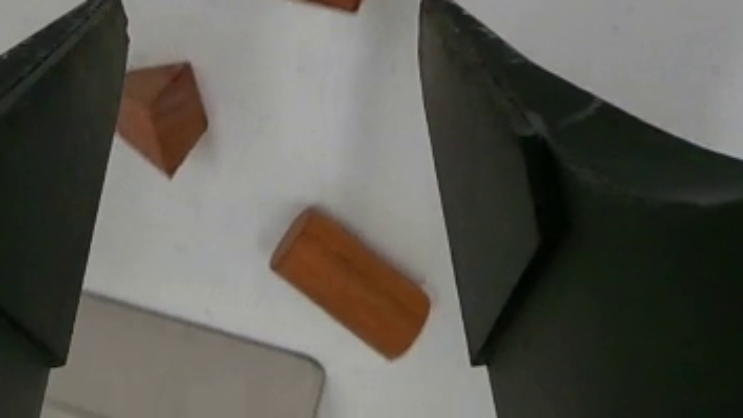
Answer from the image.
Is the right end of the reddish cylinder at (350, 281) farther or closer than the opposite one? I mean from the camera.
Farther
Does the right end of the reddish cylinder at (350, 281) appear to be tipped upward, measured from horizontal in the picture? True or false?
False
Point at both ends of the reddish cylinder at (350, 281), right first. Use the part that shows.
(417, 336) and (287, 230)
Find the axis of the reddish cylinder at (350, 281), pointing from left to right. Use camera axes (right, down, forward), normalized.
[0.77, 0.60, 0.22]
